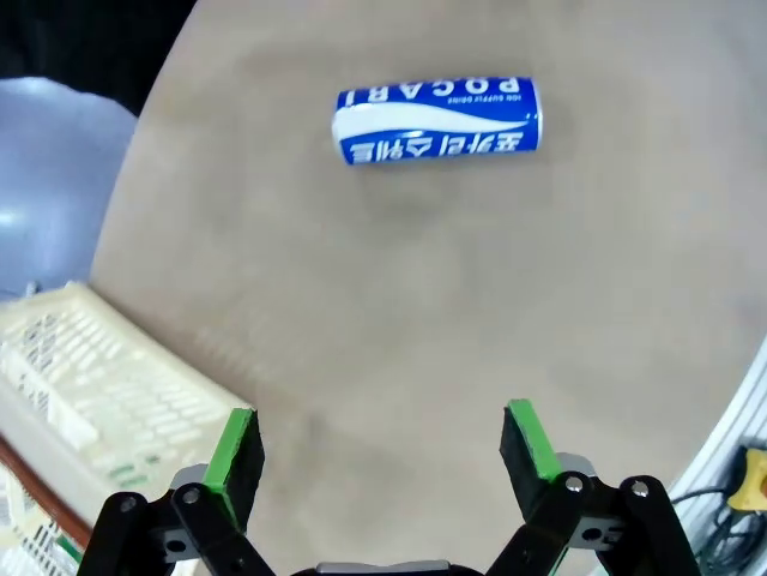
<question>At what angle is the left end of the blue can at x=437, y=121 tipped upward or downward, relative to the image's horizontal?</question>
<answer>3° down.</answer>
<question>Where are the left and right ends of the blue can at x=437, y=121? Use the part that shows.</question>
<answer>x=332, y=129 and x=542, y=119</answer>
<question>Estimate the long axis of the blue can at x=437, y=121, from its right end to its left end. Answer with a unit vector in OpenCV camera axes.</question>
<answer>[-0.98, 0.02, 0.18]</answer>
